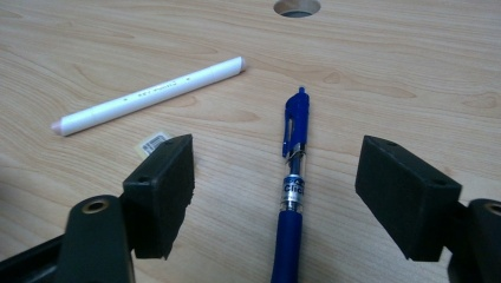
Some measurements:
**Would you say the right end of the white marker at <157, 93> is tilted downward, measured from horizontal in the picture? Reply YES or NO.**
NO

